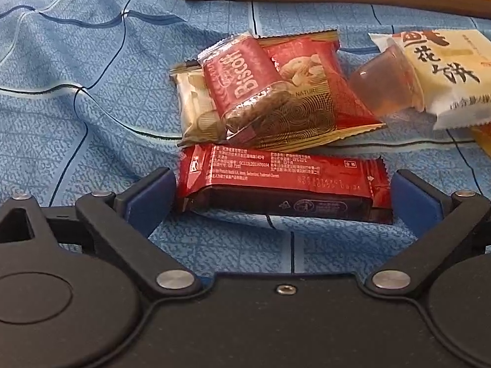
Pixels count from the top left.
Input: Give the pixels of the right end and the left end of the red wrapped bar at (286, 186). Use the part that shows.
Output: (395, 194) and (178, 172)
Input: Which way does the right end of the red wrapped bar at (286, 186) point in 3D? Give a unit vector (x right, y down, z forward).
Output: [0.99, 0.12, -0.05]
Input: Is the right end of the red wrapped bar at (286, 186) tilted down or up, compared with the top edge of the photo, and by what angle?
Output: 6° down.
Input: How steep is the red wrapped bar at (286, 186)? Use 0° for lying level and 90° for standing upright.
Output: 2°.
